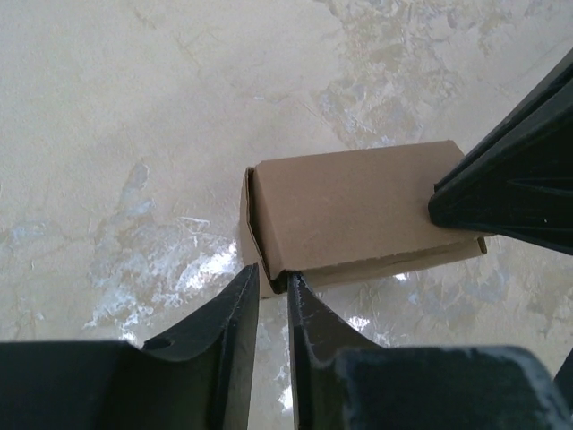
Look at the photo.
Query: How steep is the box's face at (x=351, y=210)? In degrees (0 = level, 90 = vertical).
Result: 19 degrees
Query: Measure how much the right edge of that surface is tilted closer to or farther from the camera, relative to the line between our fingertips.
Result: farther from the camera by 4 degrees
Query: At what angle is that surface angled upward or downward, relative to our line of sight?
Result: upward by 36 degrees
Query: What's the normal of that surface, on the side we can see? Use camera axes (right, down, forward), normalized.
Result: x=0.06, y=-0.56, z=-0.82
